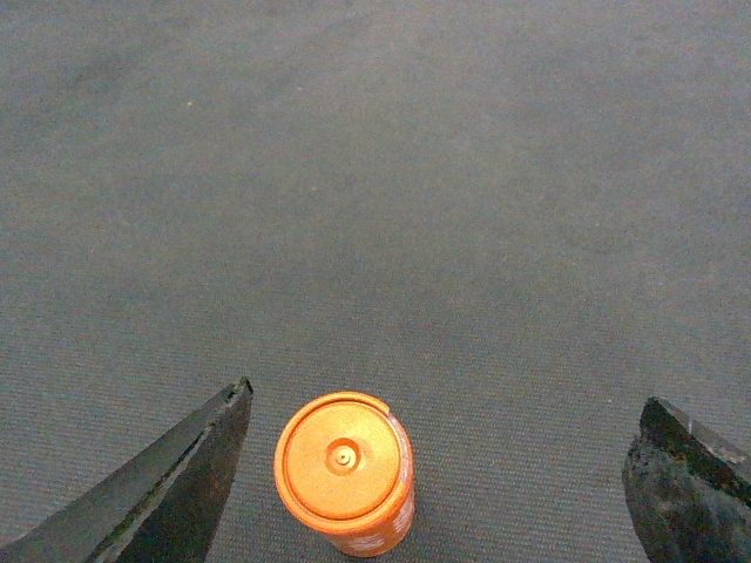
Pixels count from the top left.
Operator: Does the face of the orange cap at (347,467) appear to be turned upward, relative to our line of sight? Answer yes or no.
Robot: yes
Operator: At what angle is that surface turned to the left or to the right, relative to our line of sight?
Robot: 7° to the left
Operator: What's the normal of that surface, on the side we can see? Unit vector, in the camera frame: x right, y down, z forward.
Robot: x=-0.07, y=-0.58, z=-0.81
